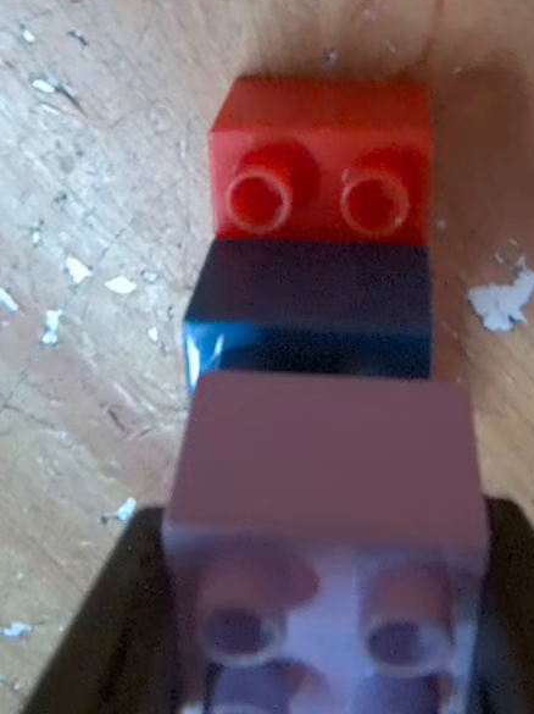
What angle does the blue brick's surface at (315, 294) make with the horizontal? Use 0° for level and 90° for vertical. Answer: 83 deg
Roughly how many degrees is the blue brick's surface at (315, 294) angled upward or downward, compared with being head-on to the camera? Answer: 49 deg upward
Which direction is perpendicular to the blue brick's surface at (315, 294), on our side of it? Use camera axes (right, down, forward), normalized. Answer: x=-0.02, y=-0.70, z=-0.71
